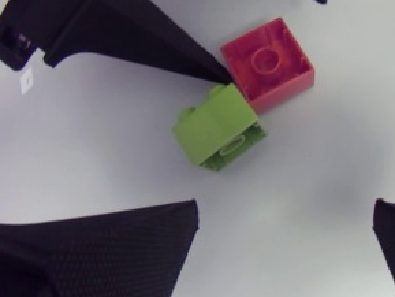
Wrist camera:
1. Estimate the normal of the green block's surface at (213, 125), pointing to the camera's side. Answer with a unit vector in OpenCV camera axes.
x=-0.35, y=-0.08, z=-0.93
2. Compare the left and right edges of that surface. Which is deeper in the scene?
Left
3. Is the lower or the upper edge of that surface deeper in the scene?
Upper
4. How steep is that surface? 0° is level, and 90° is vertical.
4 degrees
